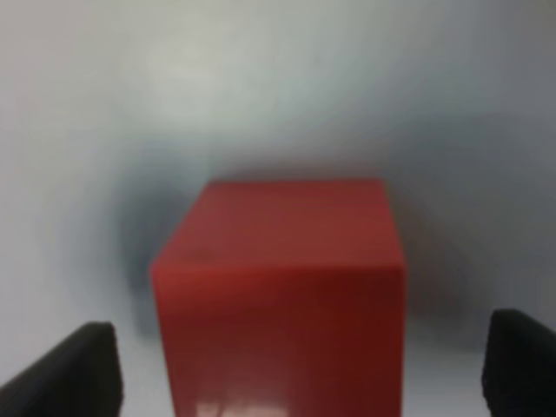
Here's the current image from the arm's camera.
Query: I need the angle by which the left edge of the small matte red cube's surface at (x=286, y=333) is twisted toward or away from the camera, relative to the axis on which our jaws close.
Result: 5° away
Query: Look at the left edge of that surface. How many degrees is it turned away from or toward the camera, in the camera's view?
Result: 3° away
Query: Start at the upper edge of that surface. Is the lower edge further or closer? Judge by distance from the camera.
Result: further
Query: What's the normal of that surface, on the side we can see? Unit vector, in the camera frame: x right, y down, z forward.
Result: x=-0.06, y=0.38, z=-0.92
